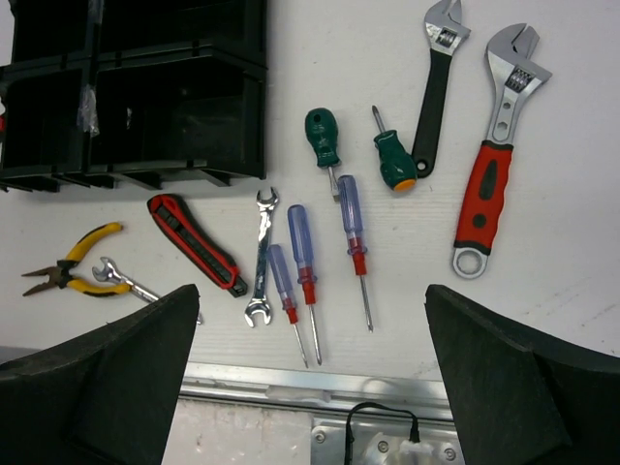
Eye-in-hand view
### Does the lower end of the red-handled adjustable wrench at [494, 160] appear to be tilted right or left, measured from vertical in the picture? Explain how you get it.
Ends: lower [463, 277]; upper [530, 23]
Result: left

